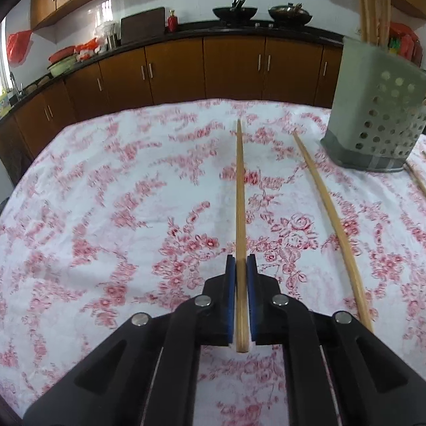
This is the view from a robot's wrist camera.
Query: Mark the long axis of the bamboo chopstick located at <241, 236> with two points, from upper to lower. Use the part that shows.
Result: <239, 118> and <242, 352>
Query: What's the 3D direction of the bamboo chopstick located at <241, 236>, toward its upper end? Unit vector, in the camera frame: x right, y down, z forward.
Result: (0.08, -0.74, 0.66)
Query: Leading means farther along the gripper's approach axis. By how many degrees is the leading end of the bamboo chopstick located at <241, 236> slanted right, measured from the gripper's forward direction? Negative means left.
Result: 0
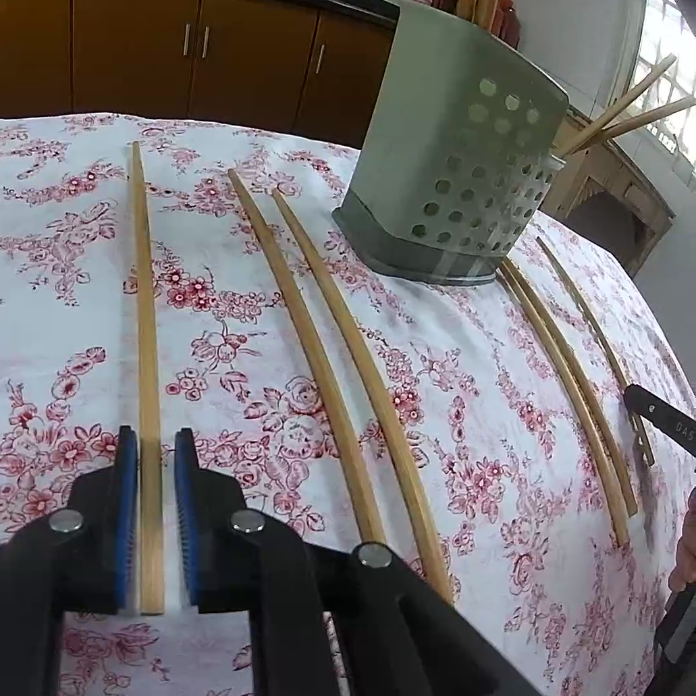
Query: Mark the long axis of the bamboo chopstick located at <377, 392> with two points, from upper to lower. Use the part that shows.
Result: <273, 190> and <443, 607>
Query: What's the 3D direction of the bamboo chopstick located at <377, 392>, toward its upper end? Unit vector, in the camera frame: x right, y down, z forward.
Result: (-0.37, -0.79, 0.48)
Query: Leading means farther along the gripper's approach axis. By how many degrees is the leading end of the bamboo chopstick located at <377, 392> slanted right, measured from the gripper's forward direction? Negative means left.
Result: -8
